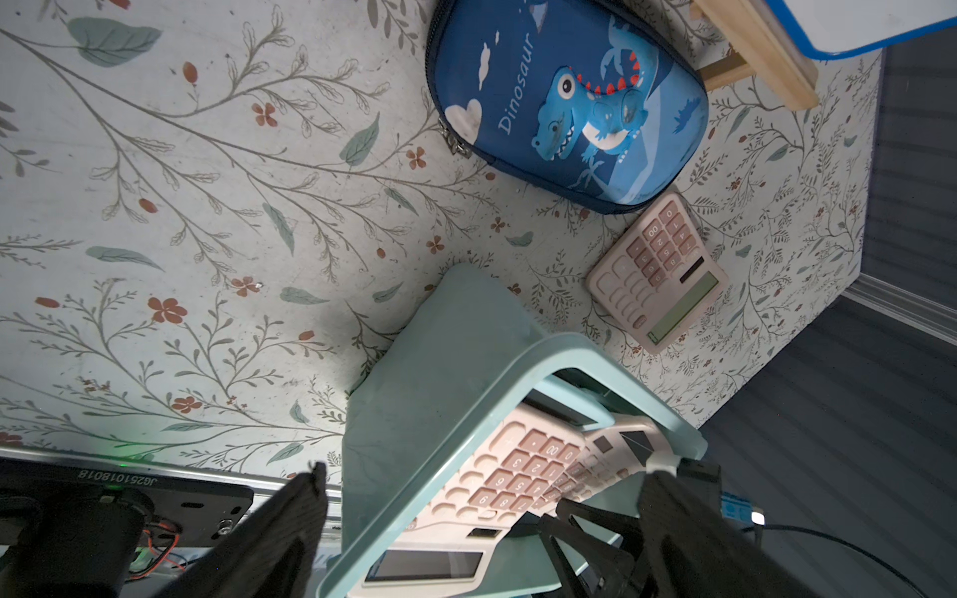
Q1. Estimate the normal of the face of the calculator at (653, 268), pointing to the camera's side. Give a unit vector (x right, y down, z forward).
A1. [0.28, 0.44, -0.85]

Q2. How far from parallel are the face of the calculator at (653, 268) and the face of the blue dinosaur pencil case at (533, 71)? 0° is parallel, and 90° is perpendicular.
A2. 5°

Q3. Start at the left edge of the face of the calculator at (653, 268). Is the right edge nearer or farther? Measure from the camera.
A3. farther

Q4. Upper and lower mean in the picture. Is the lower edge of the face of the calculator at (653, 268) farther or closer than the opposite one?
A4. farther

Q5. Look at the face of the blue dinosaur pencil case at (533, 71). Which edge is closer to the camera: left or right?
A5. the left edge

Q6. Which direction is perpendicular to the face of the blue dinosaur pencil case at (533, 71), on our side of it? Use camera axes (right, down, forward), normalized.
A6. [0.36, 0.41, -0.84]

